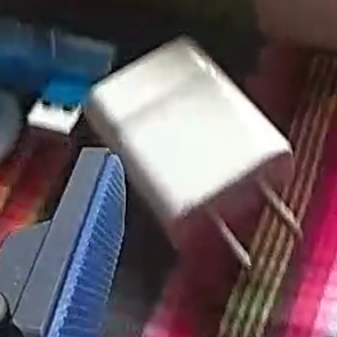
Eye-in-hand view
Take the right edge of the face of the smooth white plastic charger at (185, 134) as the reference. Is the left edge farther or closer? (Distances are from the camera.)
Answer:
Farther.
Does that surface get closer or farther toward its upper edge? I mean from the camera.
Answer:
Farther.
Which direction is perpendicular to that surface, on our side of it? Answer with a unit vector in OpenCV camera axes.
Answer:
x=-0.14, y=-0.47, z=-0.87
